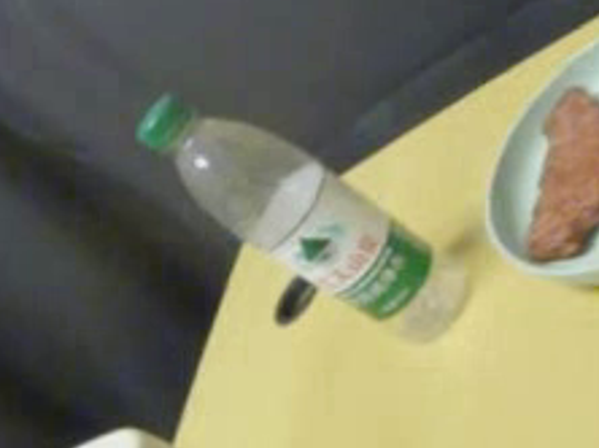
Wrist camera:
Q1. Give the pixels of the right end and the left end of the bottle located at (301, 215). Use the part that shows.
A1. (452, 321) and (150, 108)

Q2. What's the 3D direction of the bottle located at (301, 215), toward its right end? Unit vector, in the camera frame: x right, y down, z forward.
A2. x=0.75, y=0.60, z=0.26

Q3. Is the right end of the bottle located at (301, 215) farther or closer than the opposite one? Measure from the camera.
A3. farther

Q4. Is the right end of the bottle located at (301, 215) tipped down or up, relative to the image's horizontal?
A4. down

